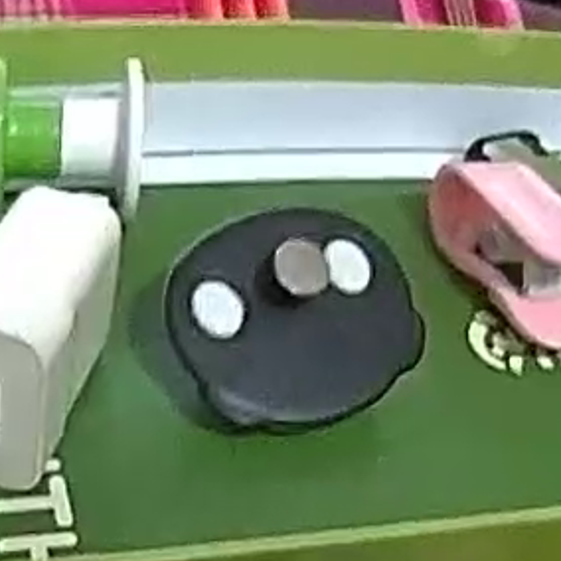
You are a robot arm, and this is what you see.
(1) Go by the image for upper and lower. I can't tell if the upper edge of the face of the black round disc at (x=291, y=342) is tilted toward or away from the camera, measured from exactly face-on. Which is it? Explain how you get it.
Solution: Normal (right, down, forward): x=0.28, y=-0.42, z=-0.86
Result: Away from the camera.
